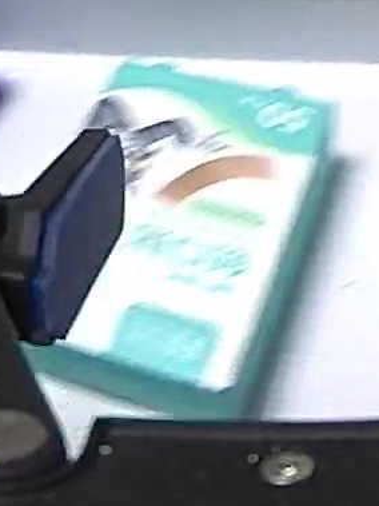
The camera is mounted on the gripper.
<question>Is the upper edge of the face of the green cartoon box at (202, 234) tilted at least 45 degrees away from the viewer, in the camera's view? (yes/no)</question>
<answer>No.</answer>
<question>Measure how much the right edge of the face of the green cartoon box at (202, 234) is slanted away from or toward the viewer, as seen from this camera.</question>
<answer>5 degrees toward the viewer.</answer>
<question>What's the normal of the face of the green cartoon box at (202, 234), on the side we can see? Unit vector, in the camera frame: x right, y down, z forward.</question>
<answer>x=-0.09, y=-0.54, z=-0.84</answer>
